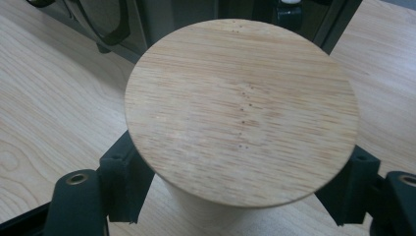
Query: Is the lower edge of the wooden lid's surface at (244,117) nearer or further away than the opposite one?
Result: nearer
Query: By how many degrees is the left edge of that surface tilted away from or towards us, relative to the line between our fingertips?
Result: 0°
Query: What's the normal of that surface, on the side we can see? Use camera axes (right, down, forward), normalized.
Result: [0.01, -0.47, -0.88]
